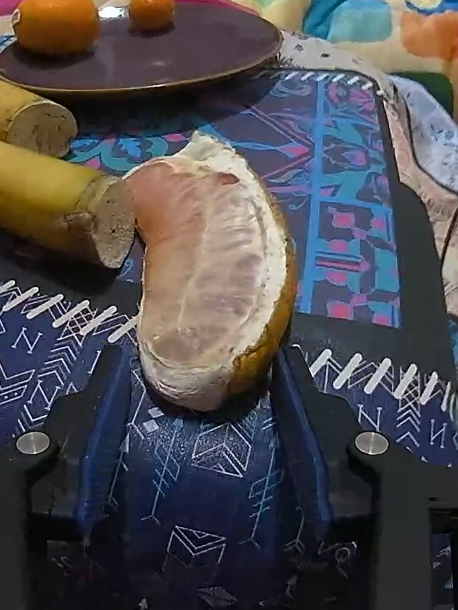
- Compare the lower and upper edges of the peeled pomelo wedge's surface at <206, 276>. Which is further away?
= upper
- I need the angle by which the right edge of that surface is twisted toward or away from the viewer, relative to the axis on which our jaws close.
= toward by 19°
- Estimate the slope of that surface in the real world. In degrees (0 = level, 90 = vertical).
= 19°
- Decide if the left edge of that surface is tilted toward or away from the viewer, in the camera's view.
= away
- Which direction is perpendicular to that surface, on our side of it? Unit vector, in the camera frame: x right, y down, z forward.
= x=-0.26, y=-0.49, z=-0.83
